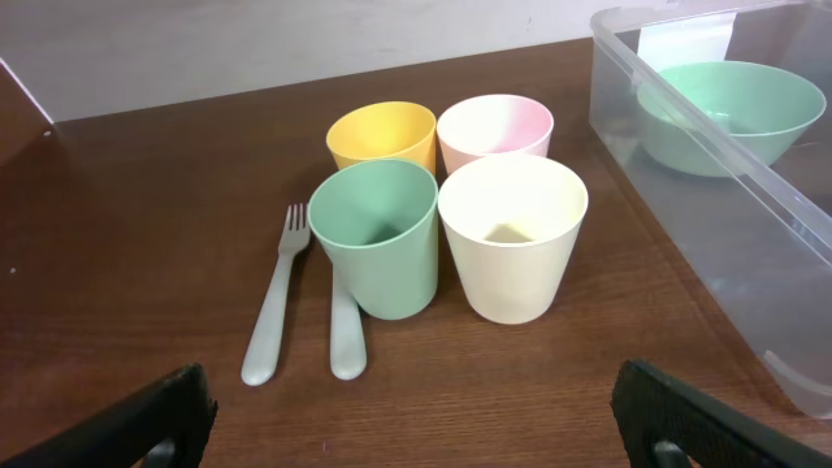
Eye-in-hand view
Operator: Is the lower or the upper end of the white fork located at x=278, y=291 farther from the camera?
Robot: upper
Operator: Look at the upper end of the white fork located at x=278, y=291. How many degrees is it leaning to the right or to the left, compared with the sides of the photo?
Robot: right by 15°
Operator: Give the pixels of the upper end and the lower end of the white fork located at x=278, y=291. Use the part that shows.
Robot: x=302, y=204 and x=253, y=385
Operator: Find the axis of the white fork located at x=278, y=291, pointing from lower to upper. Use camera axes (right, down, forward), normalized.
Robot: (-0.03, -0.68, 0.74)
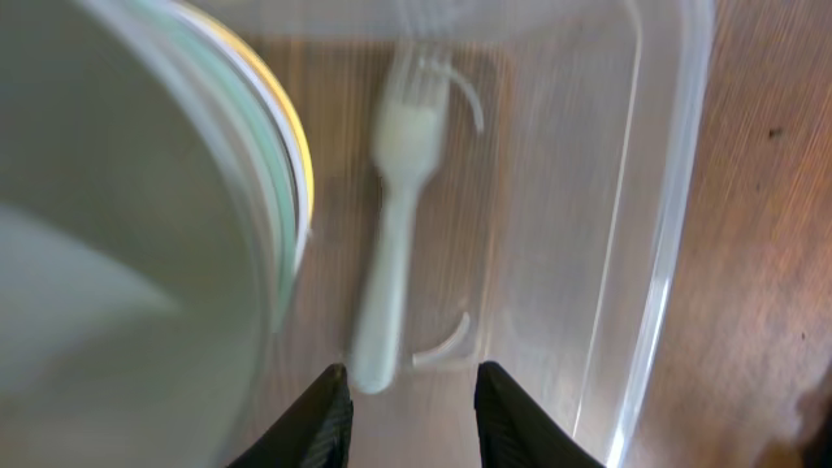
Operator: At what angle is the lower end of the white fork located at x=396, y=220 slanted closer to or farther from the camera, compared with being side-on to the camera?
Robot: farther by 21°
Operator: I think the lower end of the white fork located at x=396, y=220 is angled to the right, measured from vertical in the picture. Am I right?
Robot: no
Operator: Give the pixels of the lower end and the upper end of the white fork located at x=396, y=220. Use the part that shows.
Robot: x=371, y=393 and x=422, y=43
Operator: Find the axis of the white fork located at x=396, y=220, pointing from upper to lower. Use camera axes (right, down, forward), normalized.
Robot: (-0.15, 0.93, 0.33)
